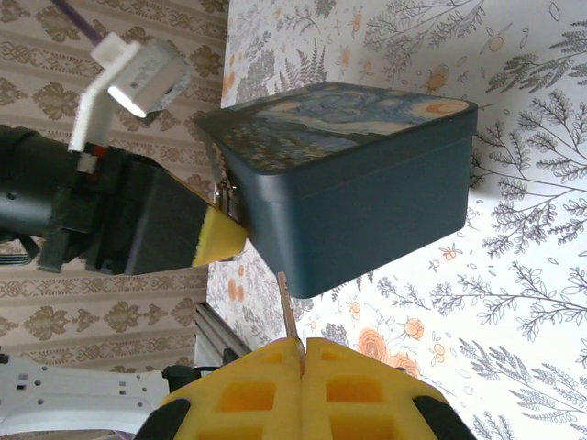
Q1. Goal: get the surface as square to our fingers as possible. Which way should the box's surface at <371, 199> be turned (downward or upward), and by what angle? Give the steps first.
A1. Normal (right, down, forward): x=0.42, y=0.45, z=-0.79
Fingers: x=0.00, y=-0.42, z=0.91
Result: turn it up by 5 deg

